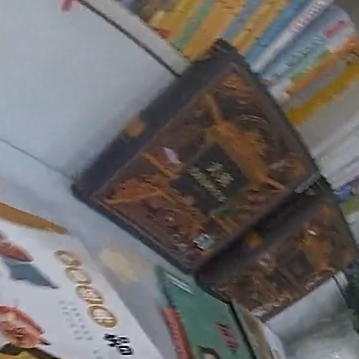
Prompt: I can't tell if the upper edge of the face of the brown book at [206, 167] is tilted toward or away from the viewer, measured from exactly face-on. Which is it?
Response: Toward

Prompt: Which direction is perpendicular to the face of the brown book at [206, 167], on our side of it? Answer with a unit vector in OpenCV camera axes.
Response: x=0.30, y=0.53, z=-0.79

